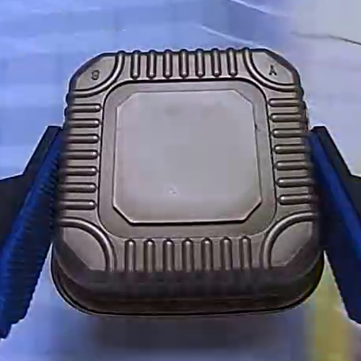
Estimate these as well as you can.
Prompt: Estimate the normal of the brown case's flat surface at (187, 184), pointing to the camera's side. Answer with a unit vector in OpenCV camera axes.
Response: x=-0.02, y=-0.28, z=-0.96

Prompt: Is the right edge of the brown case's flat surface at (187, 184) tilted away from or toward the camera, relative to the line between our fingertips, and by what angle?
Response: Toward the camera by 1 deg

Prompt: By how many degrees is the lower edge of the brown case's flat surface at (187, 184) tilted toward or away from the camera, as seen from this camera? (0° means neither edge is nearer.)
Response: Toward the camera by 16 deg

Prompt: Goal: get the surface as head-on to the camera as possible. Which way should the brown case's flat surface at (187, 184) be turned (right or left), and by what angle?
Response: Turn it right by 1 deg

